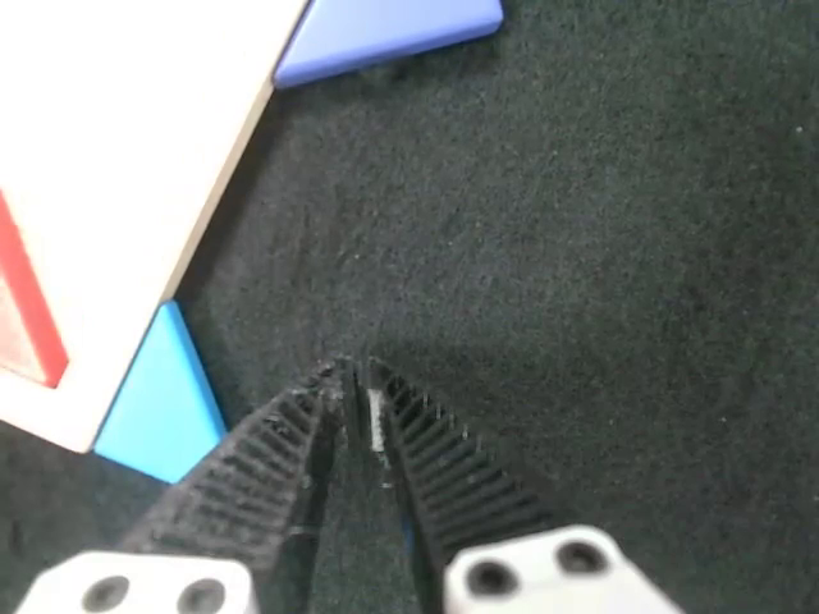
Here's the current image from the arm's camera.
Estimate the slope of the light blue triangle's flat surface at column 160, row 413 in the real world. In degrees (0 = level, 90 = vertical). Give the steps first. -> Normal (right, down, forward): (0.08, 0.09, -0.99)
Up: (0.08, 0.10, -0.99)
Result: 1 deg
